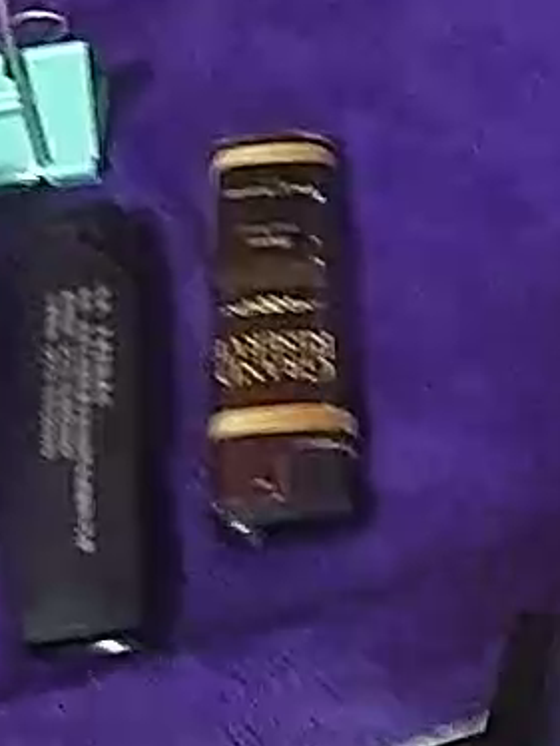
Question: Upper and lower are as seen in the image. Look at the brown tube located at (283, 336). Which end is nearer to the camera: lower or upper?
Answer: lower

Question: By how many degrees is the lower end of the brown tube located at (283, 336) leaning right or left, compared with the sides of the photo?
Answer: right by 2°

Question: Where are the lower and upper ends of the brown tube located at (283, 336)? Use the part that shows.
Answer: (294, 536) and (278, 136)

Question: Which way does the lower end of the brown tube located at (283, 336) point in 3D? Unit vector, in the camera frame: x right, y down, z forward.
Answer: x=0.04, y=0.84, z=-0.54

